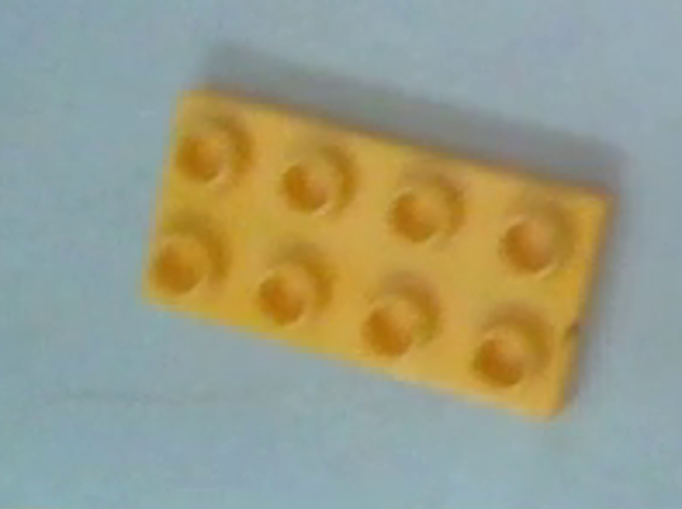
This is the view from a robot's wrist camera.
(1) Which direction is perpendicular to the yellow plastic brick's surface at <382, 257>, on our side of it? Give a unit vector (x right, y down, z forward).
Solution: [-0.39, 0.12, -0.91]
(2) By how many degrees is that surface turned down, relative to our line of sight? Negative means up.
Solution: 8
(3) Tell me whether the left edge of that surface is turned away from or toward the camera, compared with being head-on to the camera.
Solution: Away.
